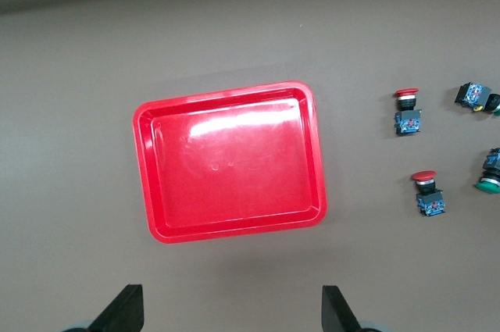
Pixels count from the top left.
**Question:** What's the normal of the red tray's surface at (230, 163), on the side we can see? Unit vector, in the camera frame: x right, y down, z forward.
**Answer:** [-0.05, 0.02, -1.00]

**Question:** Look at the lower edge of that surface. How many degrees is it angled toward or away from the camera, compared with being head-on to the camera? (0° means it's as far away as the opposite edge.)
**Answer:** 1 degree away

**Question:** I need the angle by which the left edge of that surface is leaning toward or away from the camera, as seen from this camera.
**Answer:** 6 degrees away

